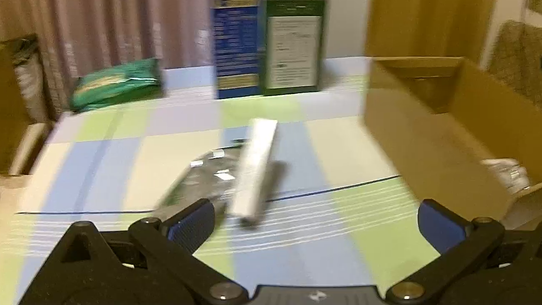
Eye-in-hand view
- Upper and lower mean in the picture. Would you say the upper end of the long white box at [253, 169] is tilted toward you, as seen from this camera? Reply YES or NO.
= NO
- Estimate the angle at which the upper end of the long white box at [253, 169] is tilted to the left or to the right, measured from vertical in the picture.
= Right by 10°.
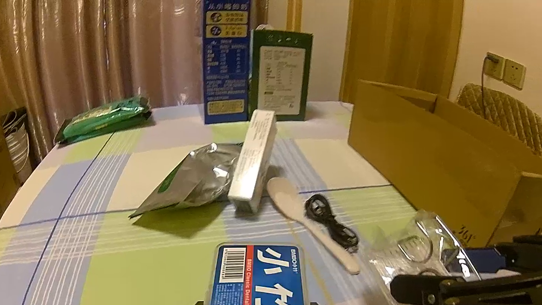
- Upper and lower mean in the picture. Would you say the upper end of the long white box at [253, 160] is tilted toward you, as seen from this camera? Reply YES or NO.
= NO
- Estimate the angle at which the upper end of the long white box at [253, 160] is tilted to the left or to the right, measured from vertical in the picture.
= Right by 15°.
